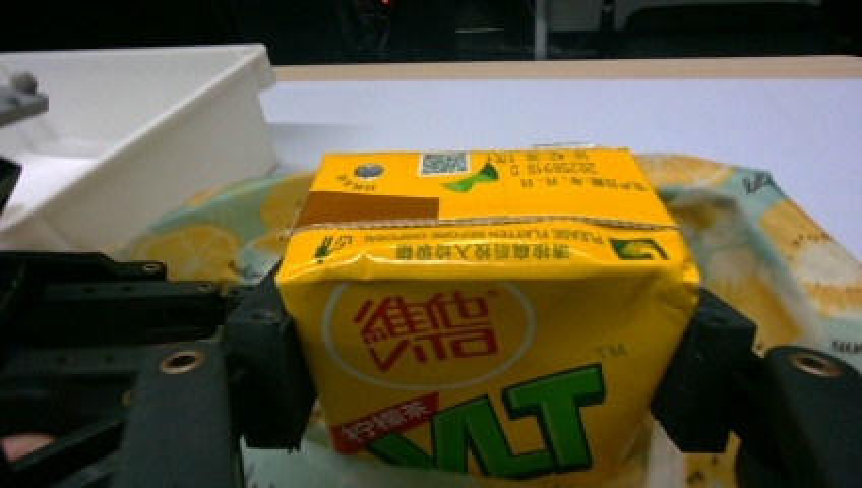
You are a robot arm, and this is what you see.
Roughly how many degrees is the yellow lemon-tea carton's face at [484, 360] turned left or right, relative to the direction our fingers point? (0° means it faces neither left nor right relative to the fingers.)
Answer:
2° left
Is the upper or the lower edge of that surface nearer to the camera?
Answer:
upper
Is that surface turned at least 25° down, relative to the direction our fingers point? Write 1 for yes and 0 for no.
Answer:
0
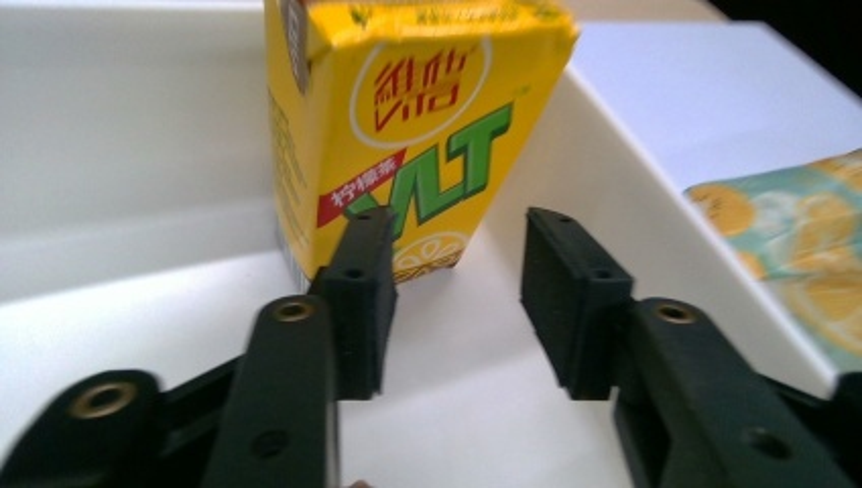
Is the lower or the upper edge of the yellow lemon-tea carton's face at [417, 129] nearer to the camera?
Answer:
upper
